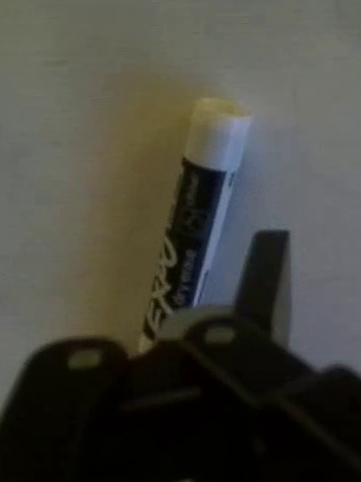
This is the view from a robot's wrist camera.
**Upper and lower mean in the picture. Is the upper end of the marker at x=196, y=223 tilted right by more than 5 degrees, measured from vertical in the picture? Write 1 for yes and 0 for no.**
1

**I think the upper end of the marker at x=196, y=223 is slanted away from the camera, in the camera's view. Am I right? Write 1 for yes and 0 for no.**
0

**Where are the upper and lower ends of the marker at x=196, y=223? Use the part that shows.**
x=231, y=102 and x=159, y=350

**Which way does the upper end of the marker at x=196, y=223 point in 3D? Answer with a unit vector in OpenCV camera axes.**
[0.24, -0.88, -0.42]

